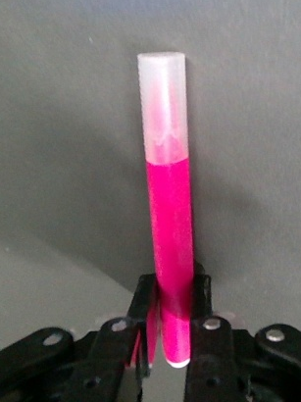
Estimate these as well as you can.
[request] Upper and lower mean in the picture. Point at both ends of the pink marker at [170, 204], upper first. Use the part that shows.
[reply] [164, 53] and [177, 366]
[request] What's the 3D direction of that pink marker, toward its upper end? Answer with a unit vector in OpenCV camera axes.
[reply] (-0.06, -0.91, -0.40)
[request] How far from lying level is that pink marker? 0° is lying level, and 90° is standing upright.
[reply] 3°
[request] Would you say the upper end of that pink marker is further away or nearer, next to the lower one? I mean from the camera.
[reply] nearer
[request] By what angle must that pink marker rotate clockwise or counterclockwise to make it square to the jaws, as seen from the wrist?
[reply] 0°
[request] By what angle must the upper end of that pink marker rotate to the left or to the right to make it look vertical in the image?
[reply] turn it to the right by 2°
